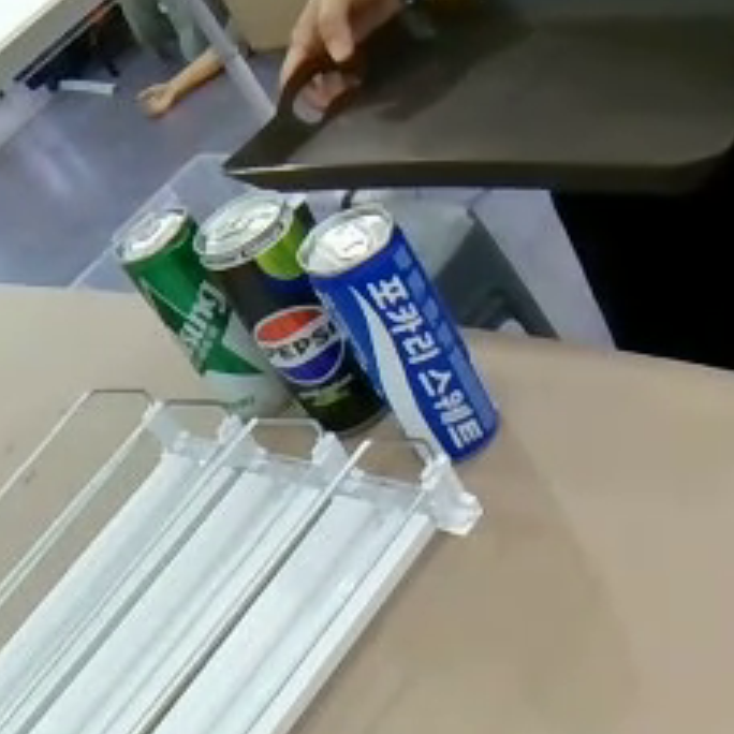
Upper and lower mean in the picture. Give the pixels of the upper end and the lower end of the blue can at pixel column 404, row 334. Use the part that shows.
column 335, row 214 and column 469, row 455
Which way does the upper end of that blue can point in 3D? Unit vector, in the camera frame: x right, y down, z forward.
x=-0.44, y=-0.77, z=-0.45
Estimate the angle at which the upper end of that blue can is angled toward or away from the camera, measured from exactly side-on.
toward by 27 deg
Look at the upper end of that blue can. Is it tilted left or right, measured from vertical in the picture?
left
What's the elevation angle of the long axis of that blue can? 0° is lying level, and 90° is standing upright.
84 deg
